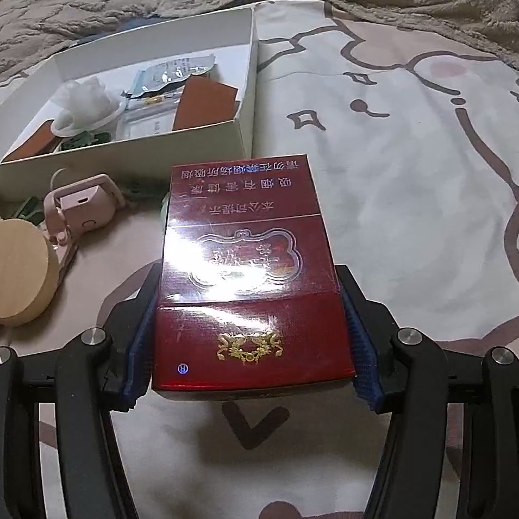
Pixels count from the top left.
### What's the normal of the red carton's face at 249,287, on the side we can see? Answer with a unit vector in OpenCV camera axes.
(-0.03, -0.52, -0.85)

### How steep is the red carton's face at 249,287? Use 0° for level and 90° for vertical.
6 degrees

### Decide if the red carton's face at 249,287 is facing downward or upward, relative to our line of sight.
upward

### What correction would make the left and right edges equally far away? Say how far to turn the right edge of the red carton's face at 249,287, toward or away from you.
turn it away from me by 3 degrees

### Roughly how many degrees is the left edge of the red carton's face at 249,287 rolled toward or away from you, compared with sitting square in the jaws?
away from me by 3 degrees

